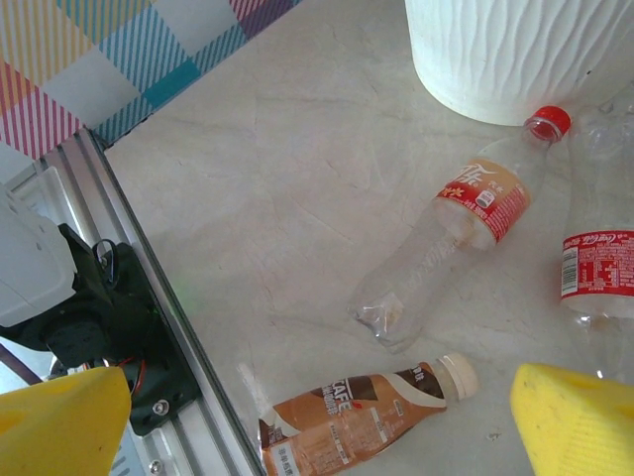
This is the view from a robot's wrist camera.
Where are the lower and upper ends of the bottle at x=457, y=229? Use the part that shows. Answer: x=367, y=330 and x=562, y=109
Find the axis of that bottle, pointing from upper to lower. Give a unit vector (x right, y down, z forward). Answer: [-0.68, 0.73, -0.11]
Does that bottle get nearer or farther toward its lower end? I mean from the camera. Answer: nearer
